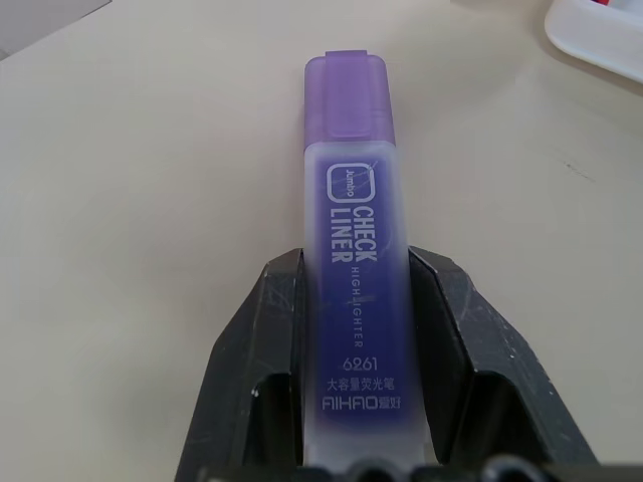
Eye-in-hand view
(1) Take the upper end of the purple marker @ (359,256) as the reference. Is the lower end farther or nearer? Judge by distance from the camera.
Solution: nearer
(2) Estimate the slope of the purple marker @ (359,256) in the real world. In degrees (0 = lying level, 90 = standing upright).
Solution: 1 deg
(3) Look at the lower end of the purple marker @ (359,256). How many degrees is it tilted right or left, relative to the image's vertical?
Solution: 4 deg right
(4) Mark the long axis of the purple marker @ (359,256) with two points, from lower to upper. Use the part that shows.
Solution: (373,469) and (344,50)
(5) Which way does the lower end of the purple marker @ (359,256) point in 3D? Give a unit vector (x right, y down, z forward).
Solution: [0.02, 0.91, -0.42]
